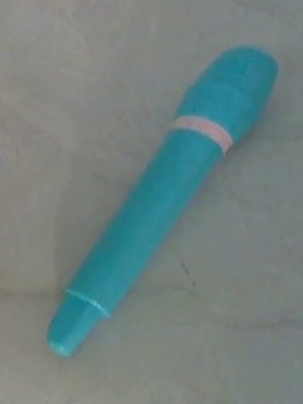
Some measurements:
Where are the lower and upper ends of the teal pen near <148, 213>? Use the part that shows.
<55, 351> and <259, 49>

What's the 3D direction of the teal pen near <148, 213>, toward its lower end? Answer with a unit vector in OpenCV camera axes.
x=-0.47, y=0.80, z=-0.37

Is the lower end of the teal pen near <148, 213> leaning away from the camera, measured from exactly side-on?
No.

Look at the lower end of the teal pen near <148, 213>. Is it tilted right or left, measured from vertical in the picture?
Left.

